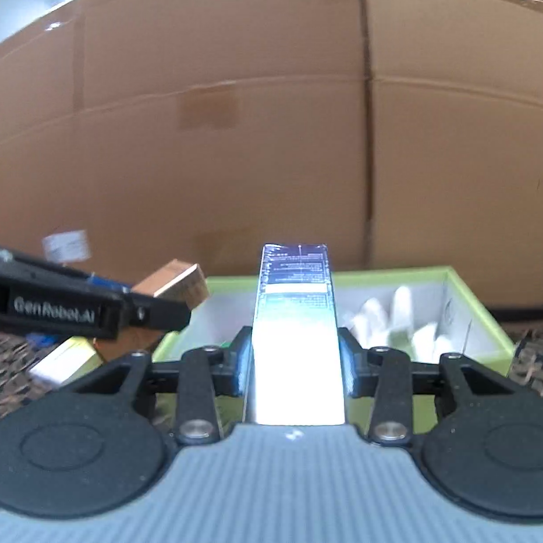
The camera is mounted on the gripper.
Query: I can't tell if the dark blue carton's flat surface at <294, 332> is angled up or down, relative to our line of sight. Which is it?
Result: up
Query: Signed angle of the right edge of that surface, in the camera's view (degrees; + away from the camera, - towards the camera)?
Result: -4
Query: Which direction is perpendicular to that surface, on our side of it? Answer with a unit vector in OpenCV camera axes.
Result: (-0.09, -0.81, -0.59)
